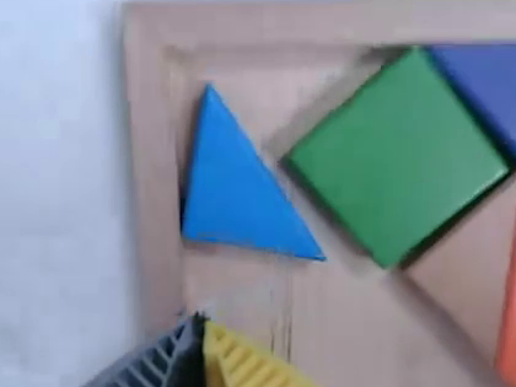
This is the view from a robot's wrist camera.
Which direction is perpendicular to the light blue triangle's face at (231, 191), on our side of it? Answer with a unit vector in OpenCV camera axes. x=0.00, y=0.13, z=-0.99
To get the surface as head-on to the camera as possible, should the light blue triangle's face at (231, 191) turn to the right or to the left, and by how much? turn it 2° to the right
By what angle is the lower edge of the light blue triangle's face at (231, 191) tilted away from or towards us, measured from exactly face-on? 7° away from us
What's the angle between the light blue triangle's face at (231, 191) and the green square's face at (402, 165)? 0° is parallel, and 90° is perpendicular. 2°
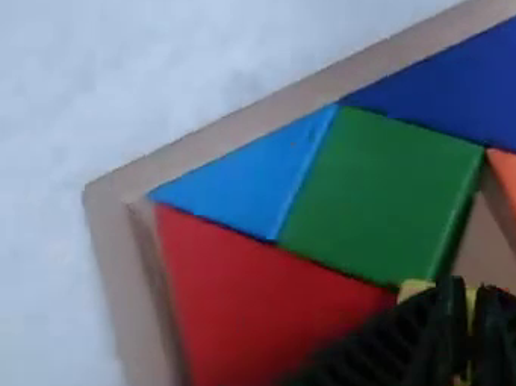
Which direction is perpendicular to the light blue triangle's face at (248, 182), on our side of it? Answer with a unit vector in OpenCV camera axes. x=-0.43, y=-0.34, z=-0.84
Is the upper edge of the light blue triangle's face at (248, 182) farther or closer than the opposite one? farther
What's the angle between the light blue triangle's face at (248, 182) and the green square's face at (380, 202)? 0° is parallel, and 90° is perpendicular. 2°
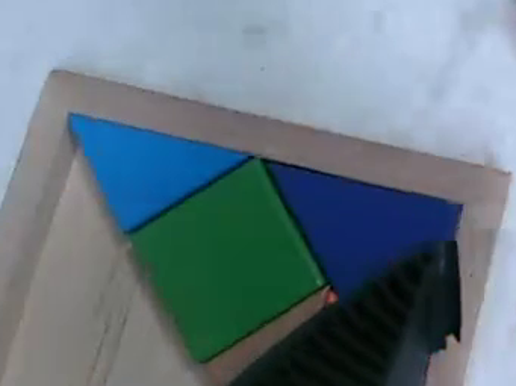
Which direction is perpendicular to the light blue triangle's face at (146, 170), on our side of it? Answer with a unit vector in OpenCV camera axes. x=-0.39, y=-0.09, z=-0.92
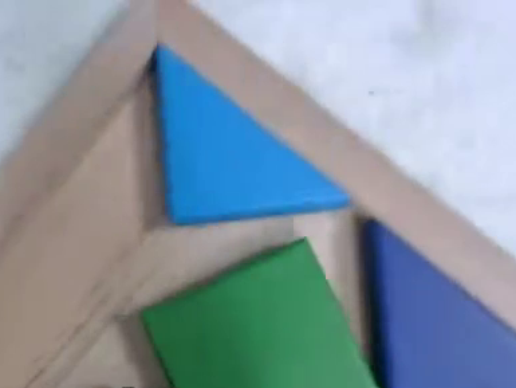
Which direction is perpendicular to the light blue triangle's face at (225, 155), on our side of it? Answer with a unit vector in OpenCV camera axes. x=0.07, y=-0.19, z=-0.98
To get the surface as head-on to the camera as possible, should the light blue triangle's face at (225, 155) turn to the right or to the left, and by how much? turn it 1° to the left
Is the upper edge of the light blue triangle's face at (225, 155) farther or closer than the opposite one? farther
